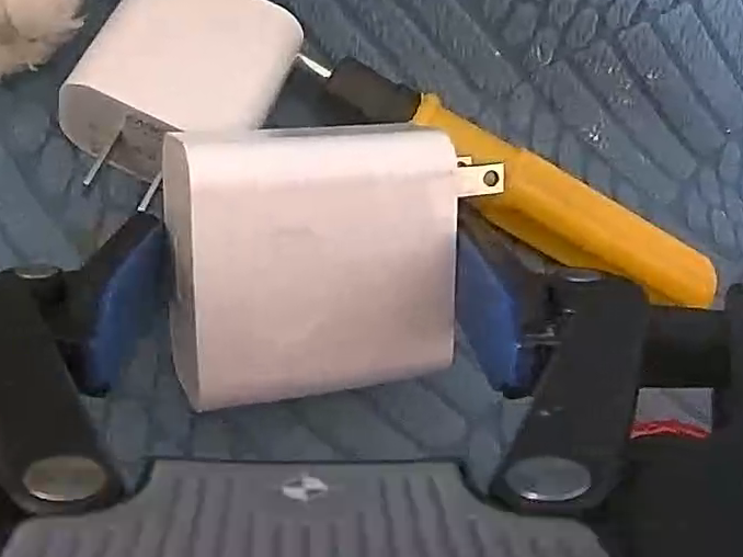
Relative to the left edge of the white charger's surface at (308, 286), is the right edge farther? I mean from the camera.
yes
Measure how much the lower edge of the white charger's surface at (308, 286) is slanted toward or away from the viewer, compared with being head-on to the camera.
17 deg away from the viewer
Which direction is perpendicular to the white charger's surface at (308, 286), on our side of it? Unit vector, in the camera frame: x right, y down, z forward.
(0.28, 0.27, -0.92)
